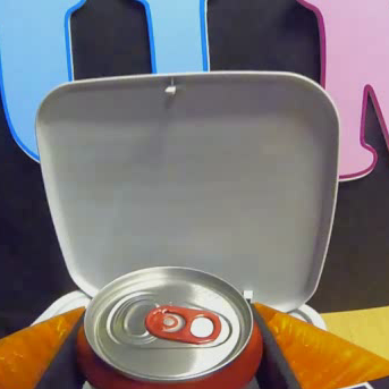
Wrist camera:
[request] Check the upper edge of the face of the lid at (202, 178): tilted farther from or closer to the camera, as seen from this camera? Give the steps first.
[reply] Normal (right, down, forward): (-0.12, 0.43, -0.89)
Result: closer to the camera
